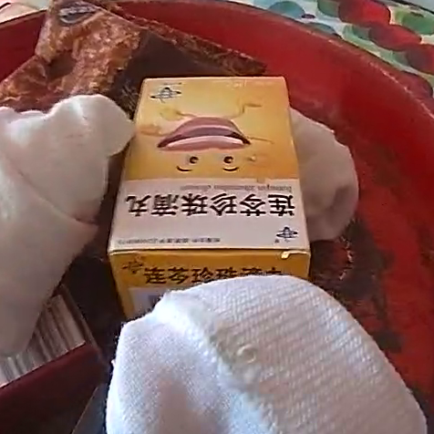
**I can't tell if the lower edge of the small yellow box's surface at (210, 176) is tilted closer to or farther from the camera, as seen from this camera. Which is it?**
closer to the camera

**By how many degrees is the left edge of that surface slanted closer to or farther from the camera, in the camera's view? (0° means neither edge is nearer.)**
4° farther from the camera

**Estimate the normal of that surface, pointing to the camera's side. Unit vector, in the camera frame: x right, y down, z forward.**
x=-0.04, y=-0.71, z=-0.70

